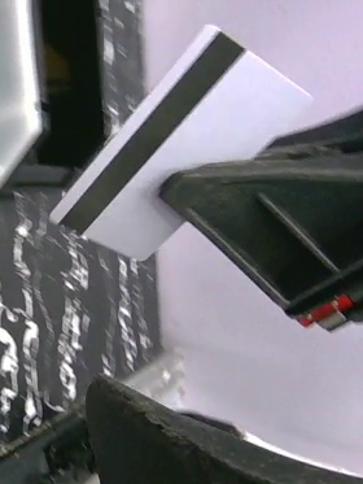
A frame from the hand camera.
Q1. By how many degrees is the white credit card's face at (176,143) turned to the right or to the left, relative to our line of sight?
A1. 20 deg to the right

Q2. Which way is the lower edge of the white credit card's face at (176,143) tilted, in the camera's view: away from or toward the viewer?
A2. Away from the viewer

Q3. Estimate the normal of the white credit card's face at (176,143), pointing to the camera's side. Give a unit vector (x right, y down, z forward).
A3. [0.31, 0.57, -0.76]

